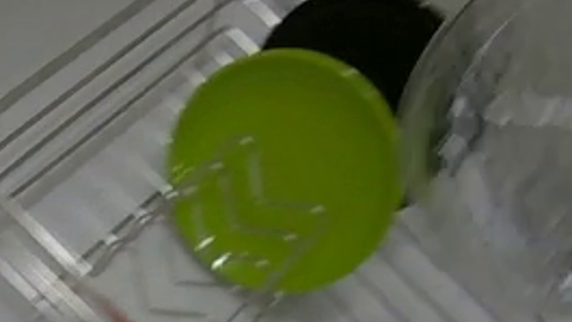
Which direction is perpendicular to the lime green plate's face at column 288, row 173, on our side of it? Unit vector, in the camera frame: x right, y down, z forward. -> [-0.31, 0.16, -0.94]
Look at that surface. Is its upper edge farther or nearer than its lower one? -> Nearer.
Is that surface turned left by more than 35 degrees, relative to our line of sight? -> No.
